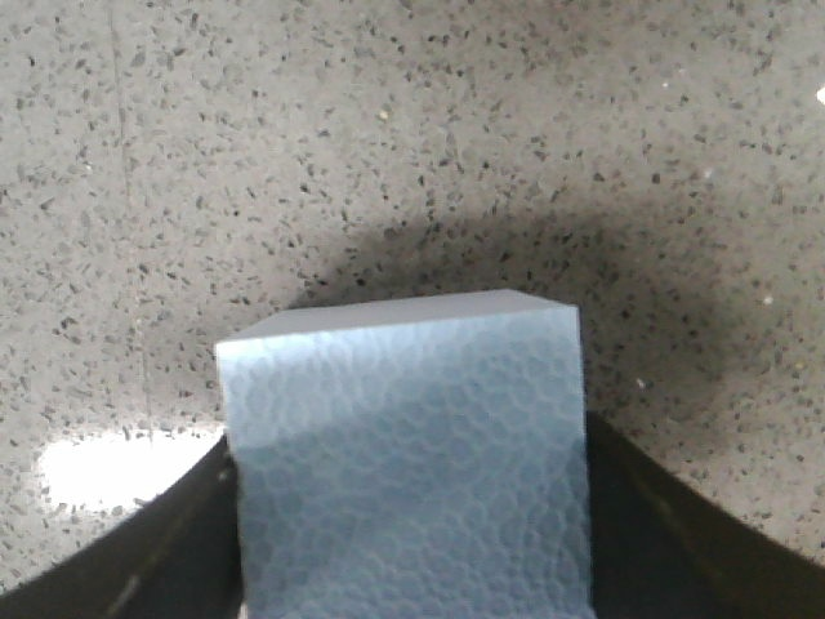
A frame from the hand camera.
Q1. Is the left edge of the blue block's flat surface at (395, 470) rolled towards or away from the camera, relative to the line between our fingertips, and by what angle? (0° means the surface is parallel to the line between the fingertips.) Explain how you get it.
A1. Normal (right, down, forward): (0.06, 0.03, -1.00)
Line between the fingertips: (1.00, -0.02, -0.01)
Result: Towards by 4°

